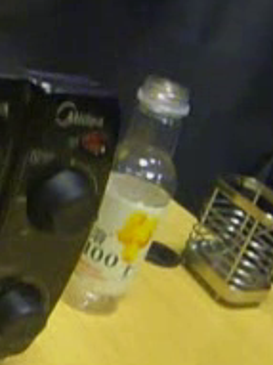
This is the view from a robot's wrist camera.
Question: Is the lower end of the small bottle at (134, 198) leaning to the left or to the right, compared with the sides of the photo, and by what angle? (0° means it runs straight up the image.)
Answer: To the left by 18°.

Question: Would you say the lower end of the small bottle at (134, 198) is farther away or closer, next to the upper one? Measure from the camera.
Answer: Farther away.

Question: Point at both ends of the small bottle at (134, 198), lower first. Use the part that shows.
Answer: (88, 314) and (165, 79)

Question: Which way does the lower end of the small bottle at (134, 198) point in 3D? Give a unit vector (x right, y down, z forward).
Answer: (-0.29, 0.95, 0.13)

